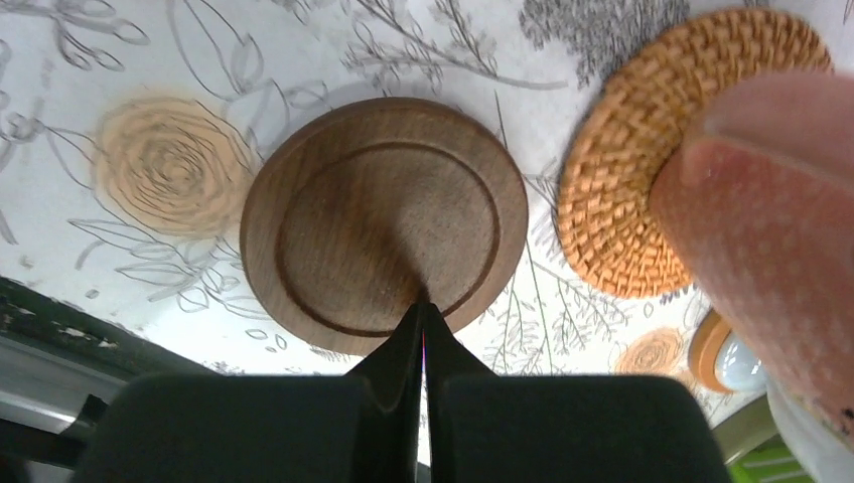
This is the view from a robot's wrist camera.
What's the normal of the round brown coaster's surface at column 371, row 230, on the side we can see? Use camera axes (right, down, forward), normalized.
[0.22, 0.48, -0.85]
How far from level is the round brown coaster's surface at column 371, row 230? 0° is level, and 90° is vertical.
3°.
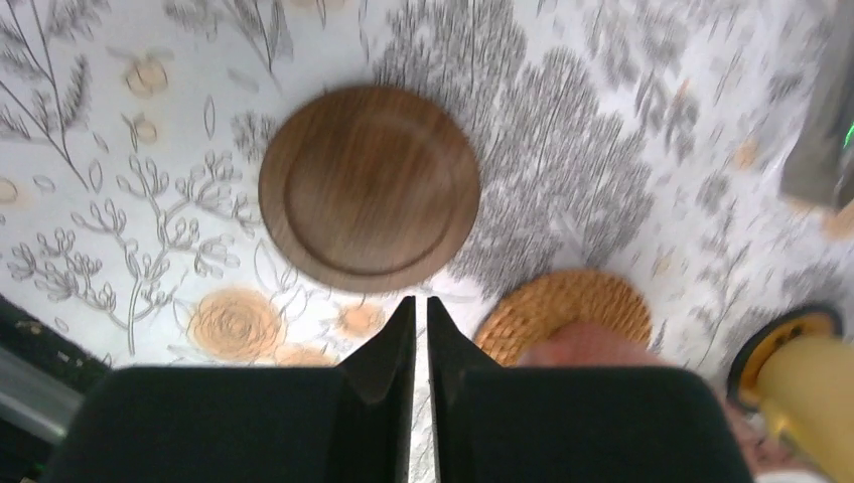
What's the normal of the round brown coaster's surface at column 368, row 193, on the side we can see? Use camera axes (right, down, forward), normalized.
[0.16, 0.40, -0.90]
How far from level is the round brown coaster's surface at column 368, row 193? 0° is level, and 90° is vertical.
3°.
